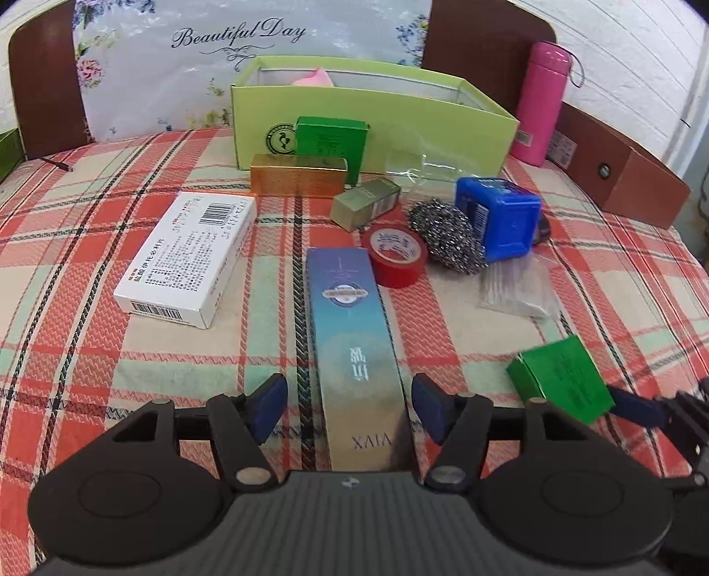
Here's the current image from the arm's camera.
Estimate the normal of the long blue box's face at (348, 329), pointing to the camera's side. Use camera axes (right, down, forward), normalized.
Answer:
[0.11, -0.66, -0.74]
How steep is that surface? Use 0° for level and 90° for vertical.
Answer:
2 degrees
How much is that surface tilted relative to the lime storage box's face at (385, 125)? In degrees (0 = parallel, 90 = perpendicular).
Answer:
89 degrees
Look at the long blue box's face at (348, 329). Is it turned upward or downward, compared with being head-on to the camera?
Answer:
upward
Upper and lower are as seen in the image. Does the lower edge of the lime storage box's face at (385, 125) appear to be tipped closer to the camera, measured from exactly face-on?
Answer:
no
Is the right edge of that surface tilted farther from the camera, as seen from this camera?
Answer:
yes
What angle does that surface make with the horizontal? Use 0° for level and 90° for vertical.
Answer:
90 degrees
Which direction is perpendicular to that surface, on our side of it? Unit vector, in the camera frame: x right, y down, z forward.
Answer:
[0.10, 0.76, -0.64]
